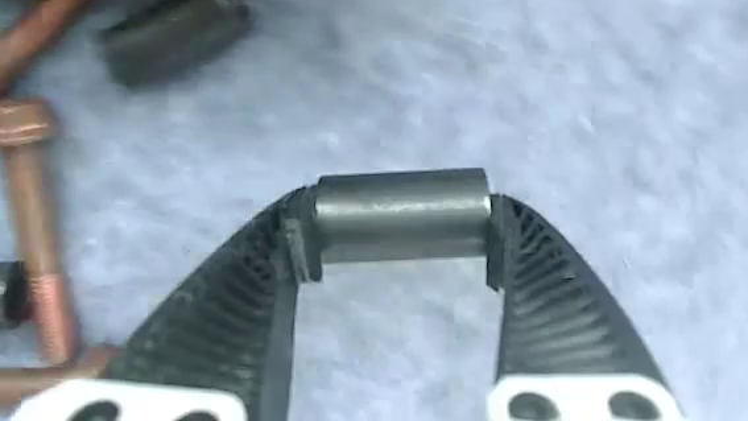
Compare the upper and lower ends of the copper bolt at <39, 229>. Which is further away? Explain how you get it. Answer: Ends: upper <20, 99>; lower <59, 363>
Axis, lower to upper (right, down, forward): x=-0.03, y=-0.93, z=-0.37
Result: Lower.
